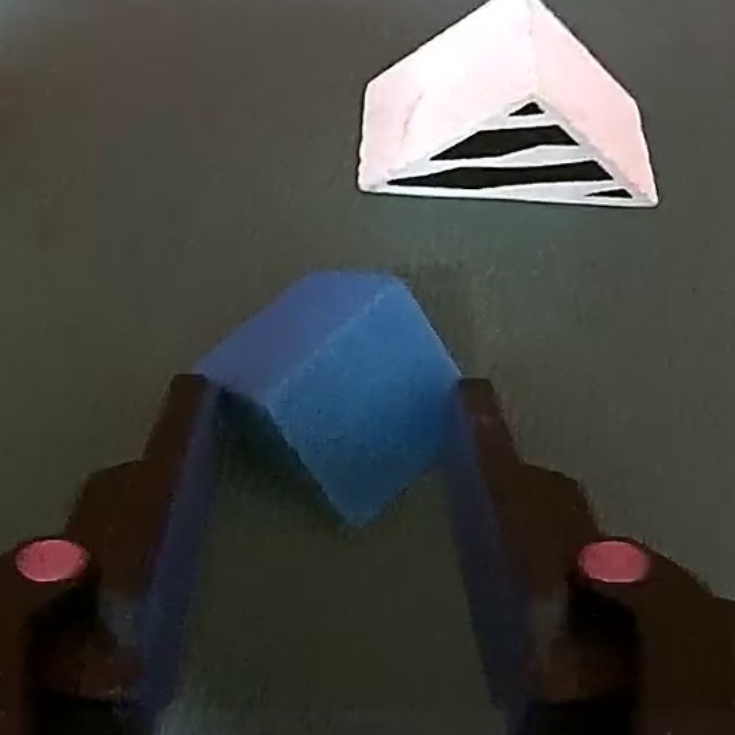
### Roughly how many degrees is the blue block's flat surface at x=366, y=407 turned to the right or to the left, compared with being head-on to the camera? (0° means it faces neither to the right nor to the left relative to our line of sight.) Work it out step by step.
Normal (right, down, forward): [0.54, 0.14, -0.83]
Result: to the right by 33°

